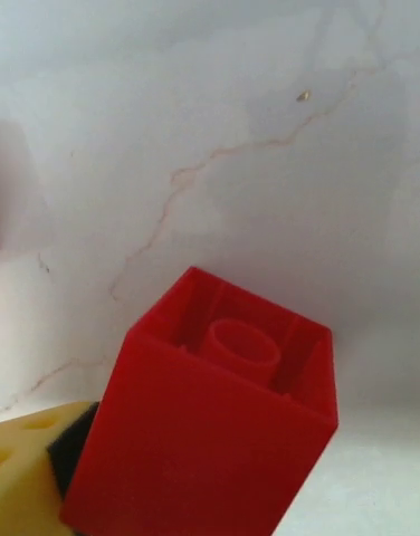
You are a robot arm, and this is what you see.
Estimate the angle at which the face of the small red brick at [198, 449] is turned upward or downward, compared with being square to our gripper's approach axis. Up by 14 degrees.
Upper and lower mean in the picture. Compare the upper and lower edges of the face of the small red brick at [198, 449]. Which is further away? Lower.
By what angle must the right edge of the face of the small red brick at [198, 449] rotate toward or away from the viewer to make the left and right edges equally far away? Turn it away from the viewer by 14 degrees.
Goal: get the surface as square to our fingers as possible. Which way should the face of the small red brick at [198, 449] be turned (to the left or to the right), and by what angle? Turn it right by 4 degrees.
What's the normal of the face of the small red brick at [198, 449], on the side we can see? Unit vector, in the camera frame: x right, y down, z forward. (-0.19, 0.23, -0.96)
